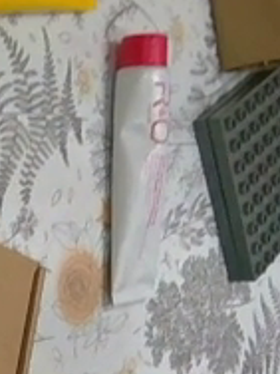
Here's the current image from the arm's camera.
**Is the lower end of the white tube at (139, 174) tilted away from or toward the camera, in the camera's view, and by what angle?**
Away by 2 degrees

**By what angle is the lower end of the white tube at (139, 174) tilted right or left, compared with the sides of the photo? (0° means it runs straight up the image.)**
Left by 2 degrees

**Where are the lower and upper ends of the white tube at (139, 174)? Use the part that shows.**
(133, 306) and (144, 35)

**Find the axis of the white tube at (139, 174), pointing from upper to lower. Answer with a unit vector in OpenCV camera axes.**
[-0.01, 1.00, 0.05]

